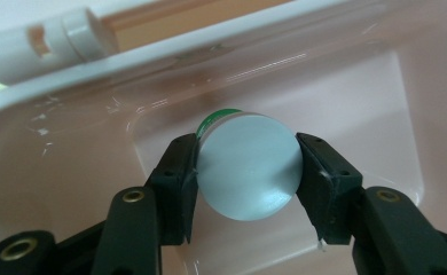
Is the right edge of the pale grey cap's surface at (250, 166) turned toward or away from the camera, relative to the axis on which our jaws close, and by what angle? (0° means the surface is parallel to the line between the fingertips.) Away by 5 degrees
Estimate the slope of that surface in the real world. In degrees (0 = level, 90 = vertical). 5 degrees
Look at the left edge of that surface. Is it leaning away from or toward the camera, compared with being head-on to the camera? Toward
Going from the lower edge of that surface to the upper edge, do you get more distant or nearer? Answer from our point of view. Nearer
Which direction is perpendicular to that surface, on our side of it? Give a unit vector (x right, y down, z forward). (0.09, 0.08, -0.99)
